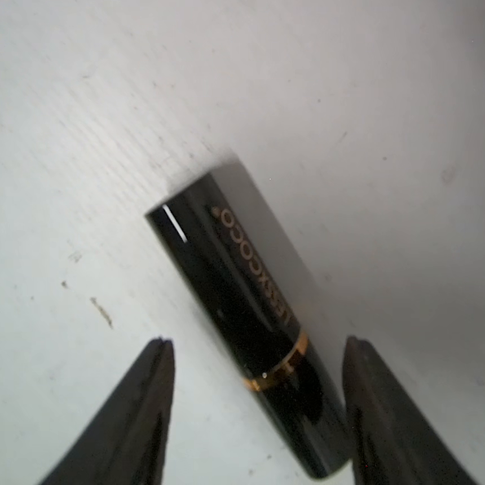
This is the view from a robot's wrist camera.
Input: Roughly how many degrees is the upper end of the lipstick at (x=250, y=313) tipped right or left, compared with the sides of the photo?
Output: 30° left.
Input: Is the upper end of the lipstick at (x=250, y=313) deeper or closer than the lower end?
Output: Closer.
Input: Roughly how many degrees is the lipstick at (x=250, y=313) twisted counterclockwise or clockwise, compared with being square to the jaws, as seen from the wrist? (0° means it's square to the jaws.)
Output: 33° counterclockwise.
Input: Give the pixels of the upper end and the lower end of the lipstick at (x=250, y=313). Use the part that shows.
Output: (x=178, y=191) and (x=340, y=467)
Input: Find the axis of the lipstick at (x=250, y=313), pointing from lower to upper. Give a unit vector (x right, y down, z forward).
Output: (-0.52, -0.81, -0.27)
